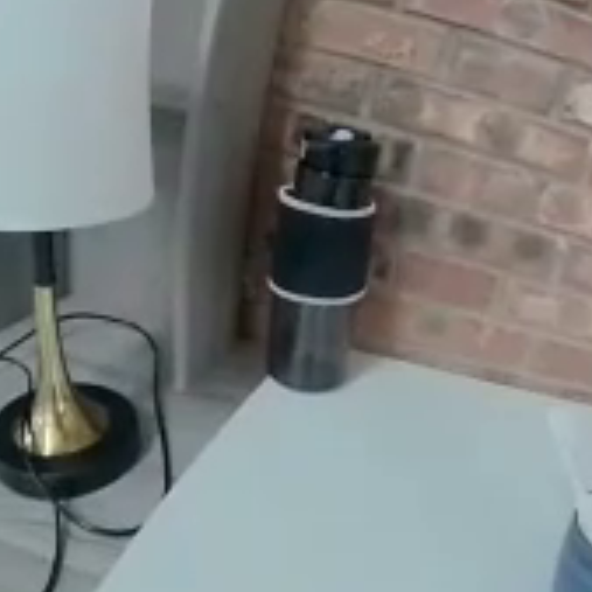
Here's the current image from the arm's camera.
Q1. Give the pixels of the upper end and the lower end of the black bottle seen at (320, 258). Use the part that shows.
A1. (345, 125) and (304, 391)

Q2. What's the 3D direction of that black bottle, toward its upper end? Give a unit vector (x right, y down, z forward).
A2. [0.11, -0.93, -0.34]

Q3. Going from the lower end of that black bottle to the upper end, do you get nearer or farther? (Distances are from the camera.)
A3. nearer

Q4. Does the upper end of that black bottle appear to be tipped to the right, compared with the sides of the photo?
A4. yes

